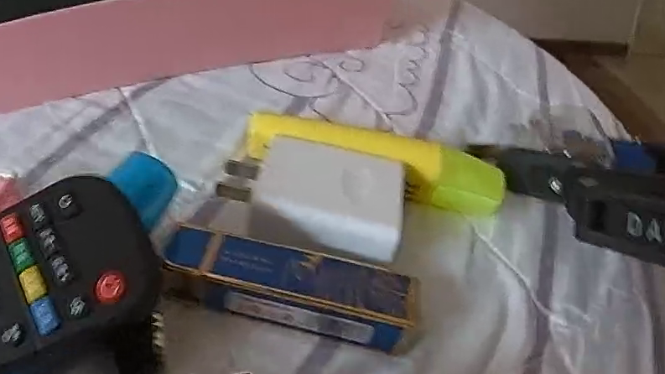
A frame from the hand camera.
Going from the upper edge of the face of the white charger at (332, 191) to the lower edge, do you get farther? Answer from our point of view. nope
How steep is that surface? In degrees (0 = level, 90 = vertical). 2°
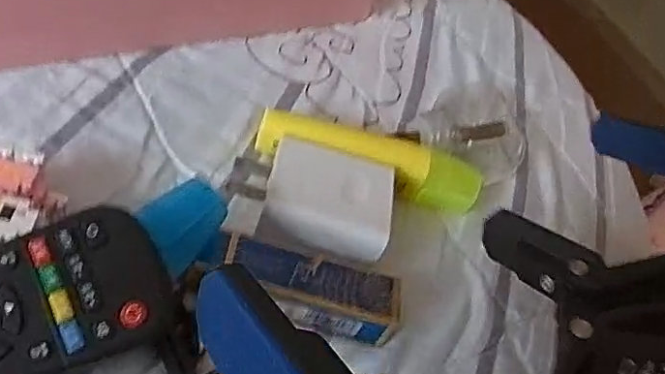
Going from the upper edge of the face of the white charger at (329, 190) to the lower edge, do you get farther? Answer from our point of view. nope
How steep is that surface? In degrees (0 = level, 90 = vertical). 2°
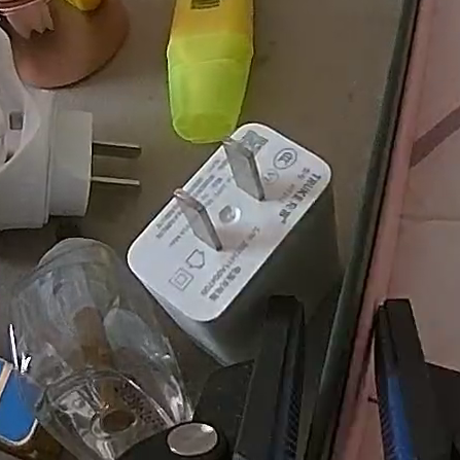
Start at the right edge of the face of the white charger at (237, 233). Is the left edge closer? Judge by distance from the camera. nope
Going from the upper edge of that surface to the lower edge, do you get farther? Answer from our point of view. nope
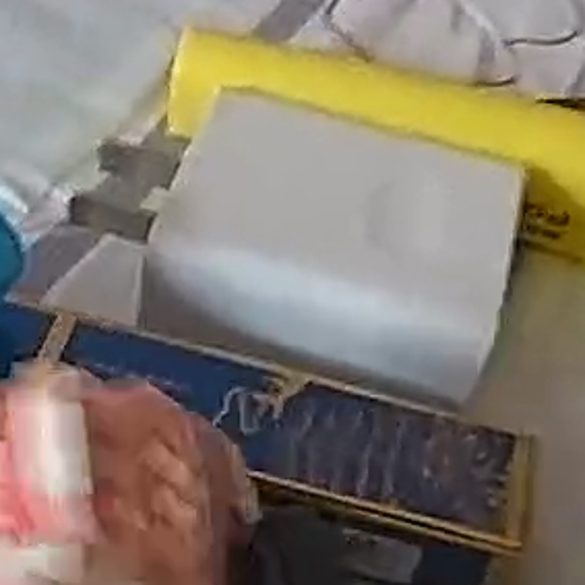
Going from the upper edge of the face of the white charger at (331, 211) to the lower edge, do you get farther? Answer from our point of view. nope
